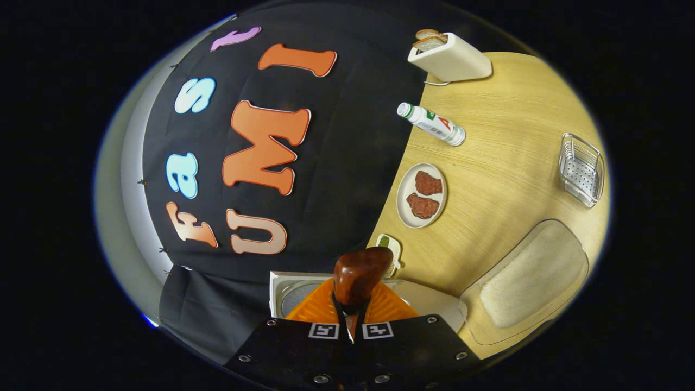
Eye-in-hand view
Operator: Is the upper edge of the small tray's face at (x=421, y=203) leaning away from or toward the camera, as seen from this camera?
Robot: away
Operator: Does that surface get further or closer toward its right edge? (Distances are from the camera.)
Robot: closer
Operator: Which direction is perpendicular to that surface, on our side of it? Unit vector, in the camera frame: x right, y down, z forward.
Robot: x=-0.94, y=-0.17, z=-0.28
